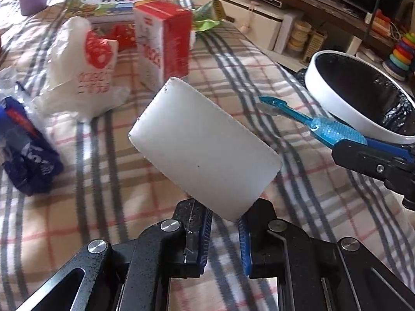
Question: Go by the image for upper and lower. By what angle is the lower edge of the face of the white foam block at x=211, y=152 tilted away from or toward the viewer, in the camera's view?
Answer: 5° away

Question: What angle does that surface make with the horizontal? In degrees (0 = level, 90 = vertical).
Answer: 43°

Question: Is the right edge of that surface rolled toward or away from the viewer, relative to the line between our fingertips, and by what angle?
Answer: 1° away

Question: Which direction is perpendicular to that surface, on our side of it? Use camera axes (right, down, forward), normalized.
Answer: [-0.03, 0.11, -0.99]

